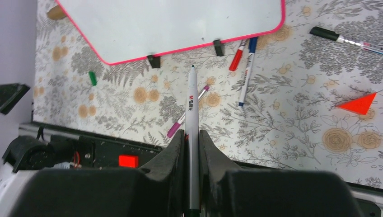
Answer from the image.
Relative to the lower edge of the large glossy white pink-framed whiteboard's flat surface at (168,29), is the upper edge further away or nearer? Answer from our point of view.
Nearer.

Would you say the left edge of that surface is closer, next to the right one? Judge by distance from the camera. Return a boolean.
False

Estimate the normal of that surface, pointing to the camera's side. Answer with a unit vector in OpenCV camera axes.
x=-0.27, y=0.73, z=-0.63

